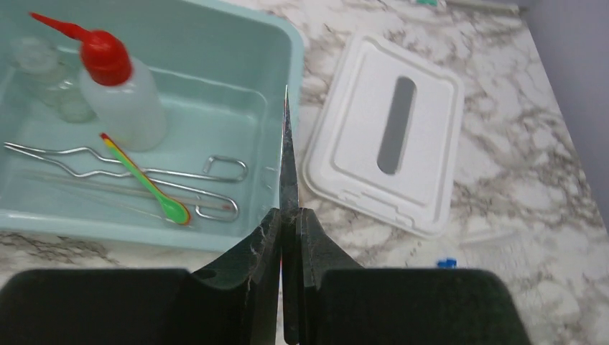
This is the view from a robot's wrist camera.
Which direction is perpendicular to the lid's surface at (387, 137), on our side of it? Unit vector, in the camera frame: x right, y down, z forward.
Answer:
x=0.26, y=-0.32, z=-0.91
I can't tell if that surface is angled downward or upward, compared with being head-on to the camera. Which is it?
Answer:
Up
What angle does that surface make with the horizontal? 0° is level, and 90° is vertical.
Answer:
1°
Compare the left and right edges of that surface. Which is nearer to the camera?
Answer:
Left
